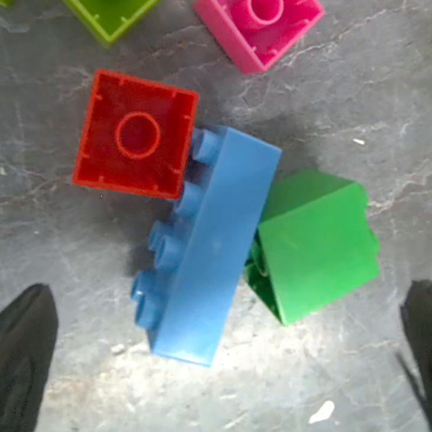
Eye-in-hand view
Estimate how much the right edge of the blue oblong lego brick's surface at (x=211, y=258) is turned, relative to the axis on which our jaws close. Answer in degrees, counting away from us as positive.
18
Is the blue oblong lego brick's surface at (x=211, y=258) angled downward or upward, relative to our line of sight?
Down.
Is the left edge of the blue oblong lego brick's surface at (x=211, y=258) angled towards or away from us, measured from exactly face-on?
Towards.
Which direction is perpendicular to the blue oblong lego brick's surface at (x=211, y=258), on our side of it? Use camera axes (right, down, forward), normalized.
(0.28, 0.25, -0.93)
